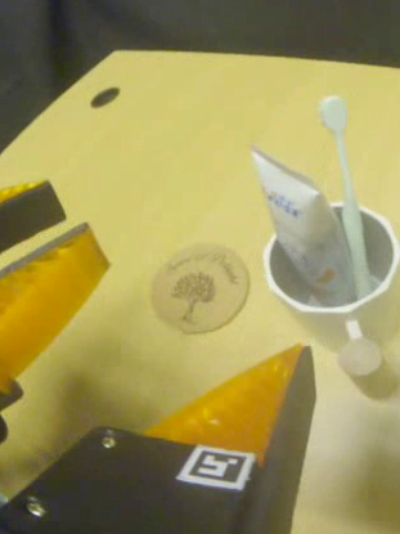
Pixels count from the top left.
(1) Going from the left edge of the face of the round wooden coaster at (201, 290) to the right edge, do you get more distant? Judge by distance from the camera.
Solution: No.
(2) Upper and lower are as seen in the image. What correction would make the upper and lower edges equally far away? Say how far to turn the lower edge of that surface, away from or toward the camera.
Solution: Turn it 27 degrees away from the camera.
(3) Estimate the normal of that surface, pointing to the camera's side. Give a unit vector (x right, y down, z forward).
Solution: [-0.41, -0.47, -0.78]
